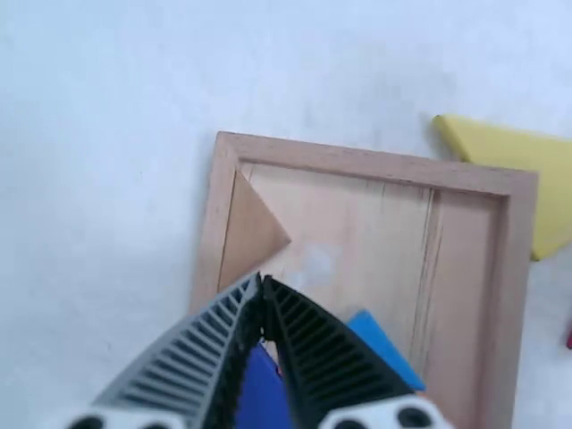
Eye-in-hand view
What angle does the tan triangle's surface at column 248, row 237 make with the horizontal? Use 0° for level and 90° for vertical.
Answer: 1°
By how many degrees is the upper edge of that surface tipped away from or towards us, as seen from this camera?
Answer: 3° away from us
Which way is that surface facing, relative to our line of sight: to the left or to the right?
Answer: to the left
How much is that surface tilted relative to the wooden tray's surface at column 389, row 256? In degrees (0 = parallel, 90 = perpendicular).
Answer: 1°
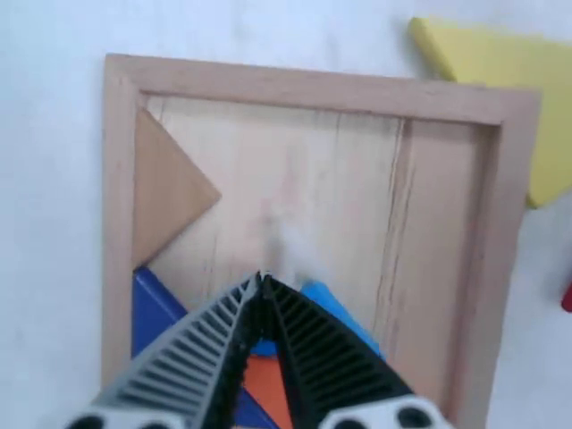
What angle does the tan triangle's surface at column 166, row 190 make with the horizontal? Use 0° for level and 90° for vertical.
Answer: 1°
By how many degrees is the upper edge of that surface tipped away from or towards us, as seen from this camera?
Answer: 2° towards us
